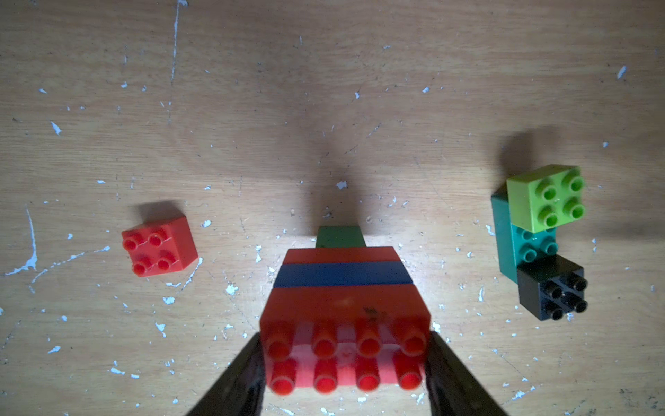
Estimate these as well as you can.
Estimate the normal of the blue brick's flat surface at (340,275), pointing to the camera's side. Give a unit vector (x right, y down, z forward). (-0.03, -0.94, -0.34)
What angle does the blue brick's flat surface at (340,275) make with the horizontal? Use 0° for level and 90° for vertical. 85°.
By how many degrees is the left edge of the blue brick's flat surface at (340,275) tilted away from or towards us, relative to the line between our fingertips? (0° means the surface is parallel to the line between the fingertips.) Away by 1°.
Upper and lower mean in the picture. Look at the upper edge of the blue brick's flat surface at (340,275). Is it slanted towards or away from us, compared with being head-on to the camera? Away.
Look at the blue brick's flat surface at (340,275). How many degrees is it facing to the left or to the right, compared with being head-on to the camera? Left by 1°.
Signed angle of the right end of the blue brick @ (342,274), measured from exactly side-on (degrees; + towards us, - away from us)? -3
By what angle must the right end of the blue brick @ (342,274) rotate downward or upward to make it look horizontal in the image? Turn it down by 3°.
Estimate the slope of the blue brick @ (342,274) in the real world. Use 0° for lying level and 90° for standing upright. 0°.
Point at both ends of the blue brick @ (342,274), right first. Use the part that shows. (411,271) and (274,278)
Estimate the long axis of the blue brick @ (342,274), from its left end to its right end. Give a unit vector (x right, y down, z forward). (1.00, -0.03, 0.02)
